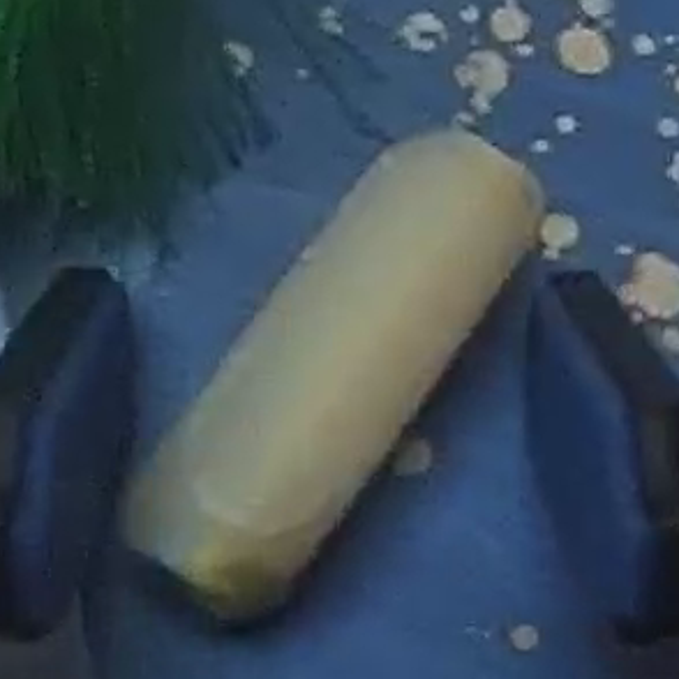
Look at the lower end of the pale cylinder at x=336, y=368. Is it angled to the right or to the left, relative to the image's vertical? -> Left.
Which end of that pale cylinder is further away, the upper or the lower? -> Upper.
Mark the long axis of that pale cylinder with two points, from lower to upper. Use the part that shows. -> x=183, y=590 and x=487, y=142
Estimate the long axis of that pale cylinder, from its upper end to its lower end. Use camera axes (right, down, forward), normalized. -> [-0.54, 0.81, -0.24]
